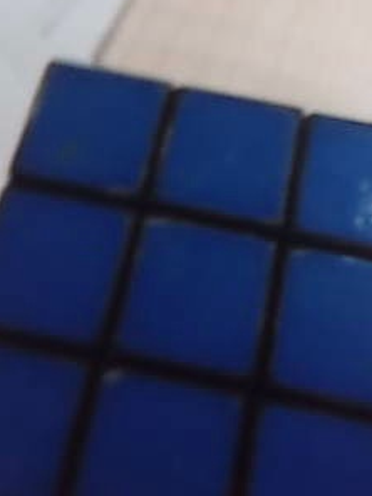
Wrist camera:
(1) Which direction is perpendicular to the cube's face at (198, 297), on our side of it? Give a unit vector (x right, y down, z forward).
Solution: (-0.03, -0.21, -0.98)
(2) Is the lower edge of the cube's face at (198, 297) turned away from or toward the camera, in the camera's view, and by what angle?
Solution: toward by 9 degrees
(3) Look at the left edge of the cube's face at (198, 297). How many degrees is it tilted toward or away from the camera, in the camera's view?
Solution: away by 1 degree
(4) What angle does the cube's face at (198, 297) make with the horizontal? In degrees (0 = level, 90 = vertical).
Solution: 2 degrees
